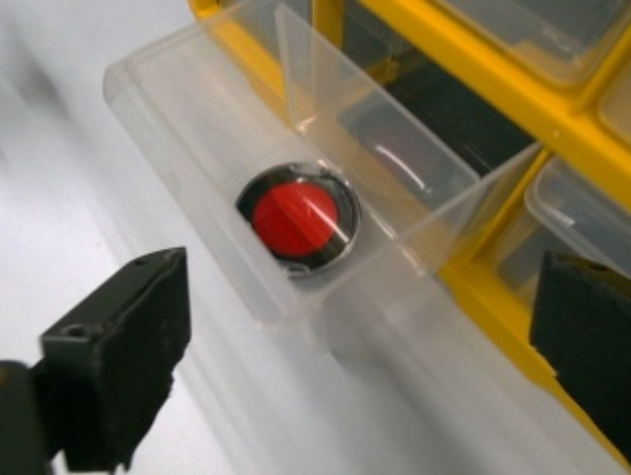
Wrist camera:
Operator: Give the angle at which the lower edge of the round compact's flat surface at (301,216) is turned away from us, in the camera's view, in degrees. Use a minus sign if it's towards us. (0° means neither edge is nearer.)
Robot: -27
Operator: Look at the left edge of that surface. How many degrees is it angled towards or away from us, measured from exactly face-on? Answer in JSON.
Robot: {"direction": "away", "degrees": 3}
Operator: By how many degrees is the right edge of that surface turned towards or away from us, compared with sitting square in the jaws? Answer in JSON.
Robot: {"direction": "towards", "degrees": 1}
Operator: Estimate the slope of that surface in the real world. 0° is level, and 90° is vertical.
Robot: 3°
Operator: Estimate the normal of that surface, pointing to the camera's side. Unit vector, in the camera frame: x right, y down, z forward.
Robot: [-0.02, -0.42, -0.91]
